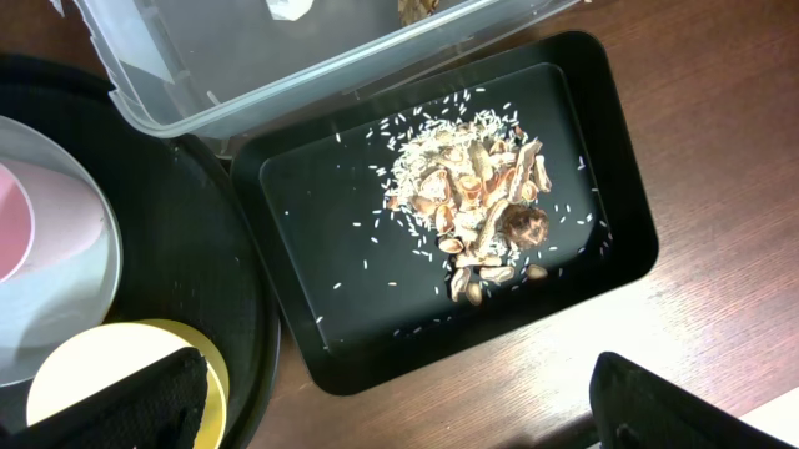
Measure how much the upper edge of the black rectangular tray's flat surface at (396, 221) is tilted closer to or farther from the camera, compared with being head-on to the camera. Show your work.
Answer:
Normal (right, down, forward): [0.10, 0.08, -0.99]
Result: closer to the camera by 4°
